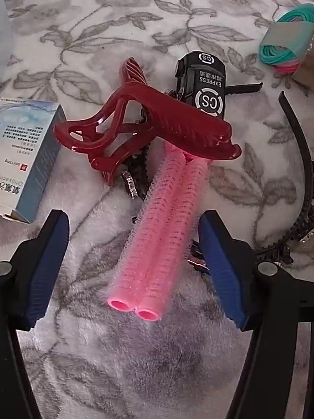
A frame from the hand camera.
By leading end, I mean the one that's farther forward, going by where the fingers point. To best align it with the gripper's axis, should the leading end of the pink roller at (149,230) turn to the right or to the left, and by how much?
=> Turn it to the left by 24 deg
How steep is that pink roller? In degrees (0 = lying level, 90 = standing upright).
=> 10 deg
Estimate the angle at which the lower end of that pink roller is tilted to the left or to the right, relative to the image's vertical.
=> To the left by 20 deg
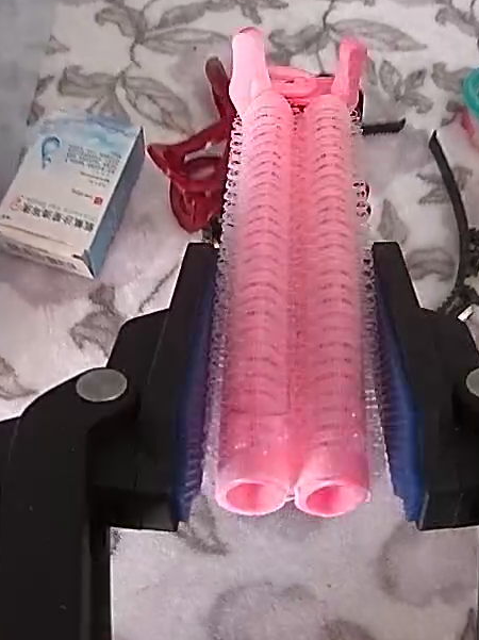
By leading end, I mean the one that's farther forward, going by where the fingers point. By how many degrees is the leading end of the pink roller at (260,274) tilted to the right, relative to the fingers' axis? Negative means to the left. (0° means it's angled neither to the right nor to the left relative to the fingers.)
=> 1
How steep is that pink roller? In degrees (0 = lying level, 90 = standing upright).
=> 5 deg
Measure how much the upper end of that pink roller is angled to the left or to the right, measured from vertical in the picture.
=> To the right by 2 deg
